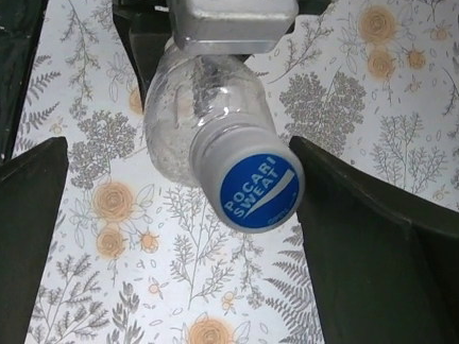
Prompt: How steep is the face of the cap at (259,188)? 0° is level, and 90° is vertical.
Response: 13°

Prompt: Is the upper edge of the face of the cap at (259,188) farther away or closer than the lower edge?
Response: closer

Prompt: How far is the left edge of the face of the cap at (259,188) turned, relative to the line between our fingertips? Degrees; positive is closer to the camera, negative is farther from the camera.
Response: 4

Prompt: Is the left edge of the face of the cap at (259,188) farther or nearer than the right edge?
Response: nearer

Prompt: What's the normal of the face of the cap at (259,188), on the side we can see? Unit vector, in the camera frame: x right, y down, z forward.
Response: (0.18, 0.38, -0.91)

